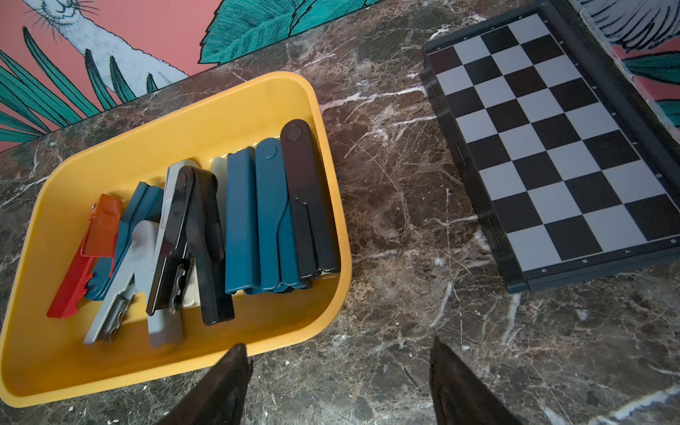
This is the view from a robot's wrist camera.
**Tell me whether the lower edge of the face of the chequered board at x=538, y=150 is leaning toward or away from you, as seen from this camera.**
toward me

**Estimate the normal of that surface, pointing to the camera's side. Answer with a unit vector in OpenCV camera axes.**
[-0.22, -0.33, -0.92]

